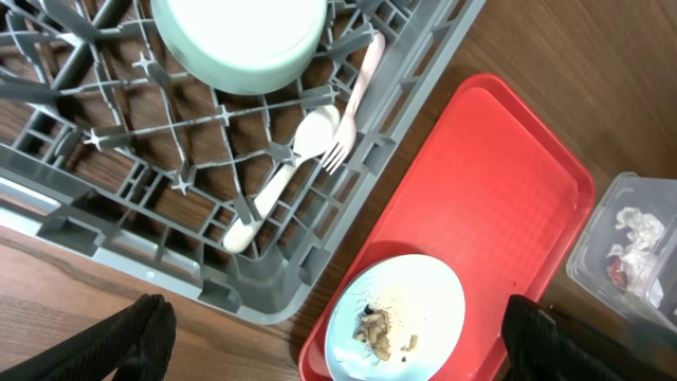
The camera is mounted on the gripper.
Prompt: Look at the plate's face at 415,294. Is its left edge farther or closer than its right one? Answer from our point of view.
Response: closer

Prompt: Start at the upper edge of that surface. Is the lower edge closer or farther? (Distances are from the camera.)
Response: farther

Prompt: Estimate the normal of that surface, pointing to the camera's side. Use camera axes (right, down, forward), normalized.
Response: [0.32, 0.19, -0.93]

